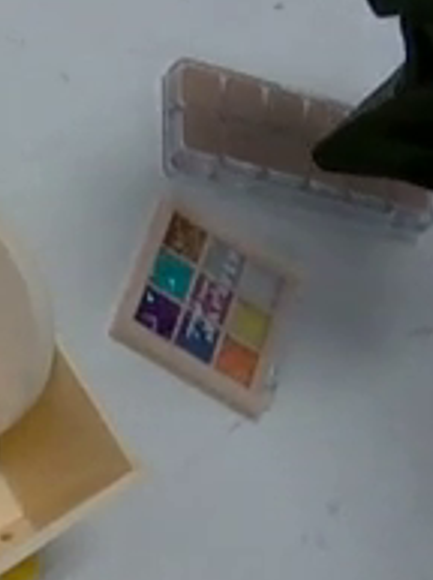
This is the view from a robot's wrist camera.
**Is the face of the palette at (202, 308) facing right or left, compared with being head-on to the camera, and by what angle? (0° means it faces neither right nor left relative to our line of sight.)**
38 degrees right

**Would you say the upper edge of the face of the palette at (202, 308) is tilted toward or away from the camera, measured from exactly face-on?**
Away

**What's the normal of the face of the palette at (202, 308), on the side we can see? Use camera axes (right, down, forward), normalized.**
[0.57, -0.39, -0.72]

